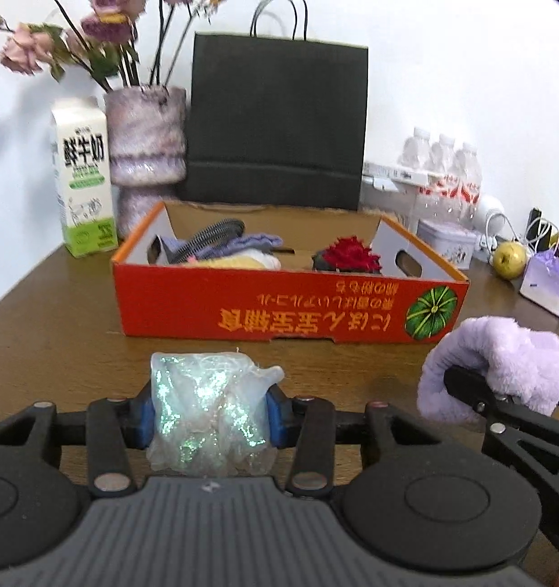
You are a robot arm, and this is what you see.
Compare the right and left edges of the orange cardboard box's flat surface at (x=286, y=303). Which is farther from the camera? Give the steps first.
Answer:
Normal (right, down, forward): (0.13, 0.51, -0.85)
Result: right
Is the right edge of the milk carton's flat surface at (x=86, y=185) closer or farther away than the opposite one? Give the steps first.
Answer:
Normal (right, down, forward): (0.70, 0.38, -0.61)
Result: farther away
